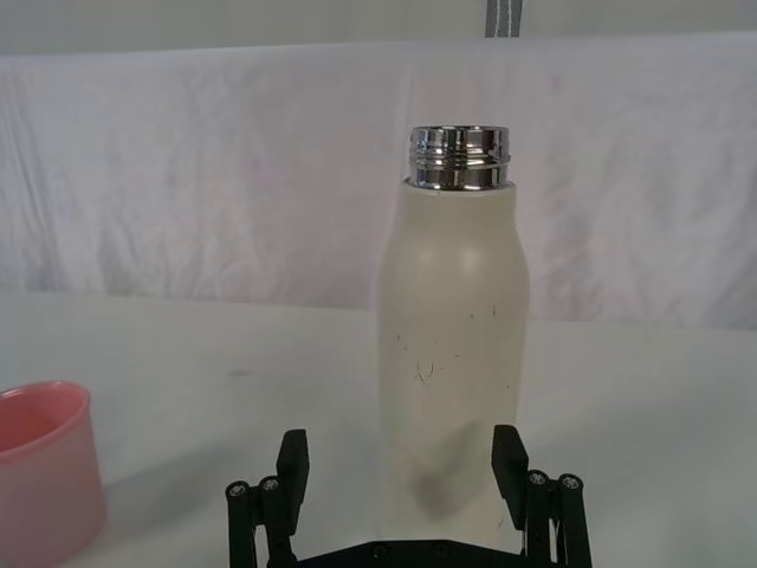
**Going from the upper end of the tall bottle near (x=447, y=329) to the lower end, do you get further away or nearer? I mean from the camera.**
further away

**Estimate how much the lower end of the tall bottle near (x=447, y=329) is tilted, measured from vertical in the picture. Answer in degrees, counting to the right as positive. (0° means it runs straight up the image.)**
-3

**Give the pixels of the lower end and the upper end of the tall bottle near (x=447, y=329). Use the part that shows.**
(x=435, y=543) and (x=456, y=126)

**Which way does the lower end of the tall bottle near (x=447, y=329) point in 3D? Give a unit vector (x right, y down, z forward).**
[-0.01, 0.96, 0.27]

